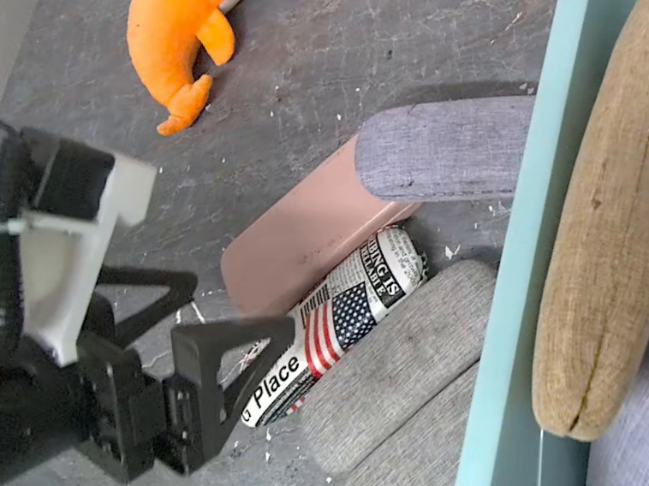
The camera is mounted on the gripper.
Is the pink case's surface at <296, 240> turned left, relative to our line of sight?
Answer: Yes.
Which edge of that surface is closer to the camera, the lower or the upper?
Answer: Lower.
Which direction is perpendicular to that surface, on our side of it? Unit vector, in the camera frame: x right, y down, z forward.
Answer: (-0.61, -0.26, -0.75)
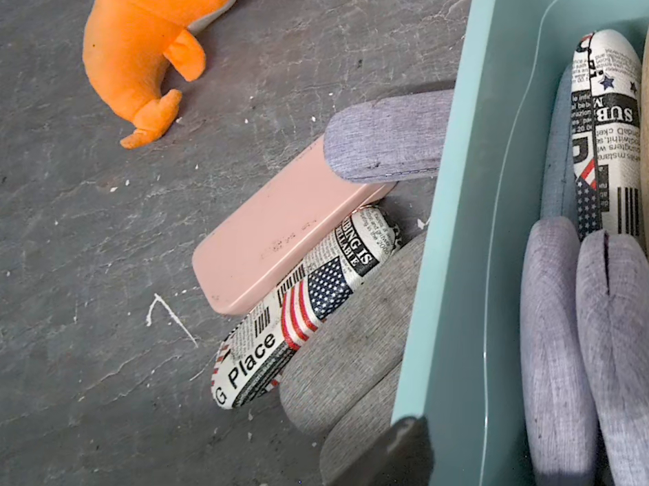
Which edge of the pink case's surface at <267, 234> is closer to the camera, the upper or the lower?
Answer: Lower.
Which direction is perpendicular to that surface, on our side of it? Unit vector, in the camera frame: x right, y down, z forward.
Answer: (-0.64, -0.22, -0.73)
